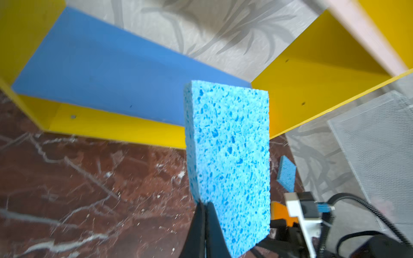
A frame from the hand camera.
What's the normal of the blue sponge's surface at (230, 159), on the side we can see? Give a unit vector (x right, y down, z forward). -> (0.44, 0.01, -0.90)
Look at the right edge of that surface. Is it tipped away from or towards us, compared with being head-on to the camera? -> Away
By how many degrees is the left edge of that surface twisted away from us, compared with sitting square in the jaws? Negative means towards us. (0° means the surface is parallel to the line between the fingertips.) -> -25
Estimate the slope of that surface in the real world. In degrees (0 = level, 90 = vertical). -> 25 degrees
